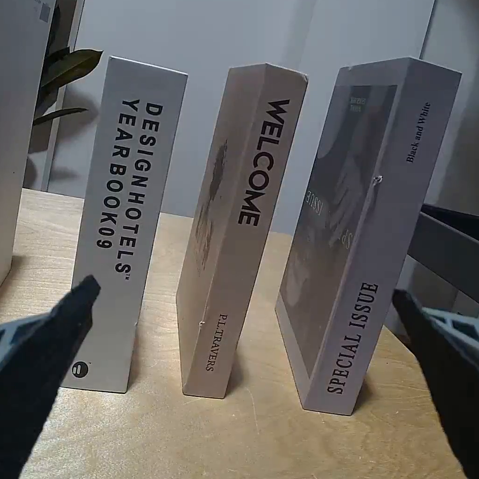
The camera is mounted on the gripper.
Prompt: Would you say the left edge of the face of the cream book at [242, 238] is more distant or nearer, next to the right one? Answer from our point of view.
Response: Nearer

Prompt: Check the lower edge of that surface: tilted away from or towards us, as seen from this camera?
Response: Away

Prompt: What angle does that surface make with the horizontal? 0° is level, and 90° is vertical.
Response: 90°

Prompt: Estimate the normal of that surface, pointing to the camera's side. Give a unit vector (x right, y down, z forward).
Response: (0.15, 0.34, -0.93)

